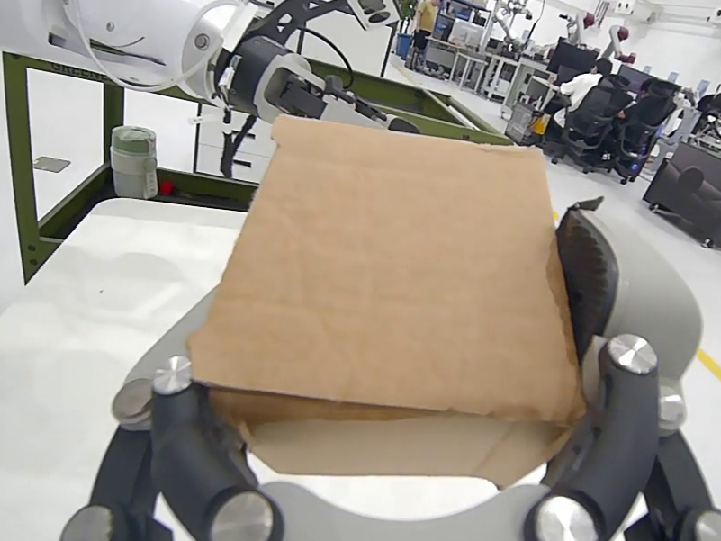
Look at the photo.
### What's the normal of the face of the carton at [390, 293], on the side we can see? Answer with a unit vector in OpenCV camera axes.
[-0.03, -0.54, -0.84]

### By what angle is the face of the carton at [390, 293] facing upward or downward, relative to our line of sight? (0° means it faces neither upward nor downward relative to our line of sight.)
Upward by 30 degrees

